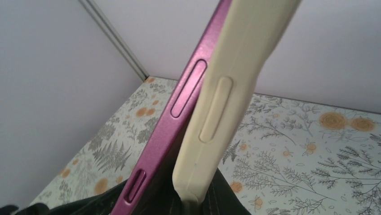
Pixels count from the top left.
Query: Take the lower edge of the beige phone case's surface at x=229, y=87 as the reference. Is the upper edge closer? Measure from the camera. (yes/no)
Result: Yes
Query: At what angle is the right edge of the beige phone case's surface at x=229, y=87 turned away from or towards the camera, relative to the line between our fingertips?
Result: Towards by 11°
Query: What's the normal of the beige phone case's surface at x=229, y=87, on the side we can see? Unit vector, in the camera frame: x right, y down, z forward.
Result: [-0.21, 0.35, -0.91]
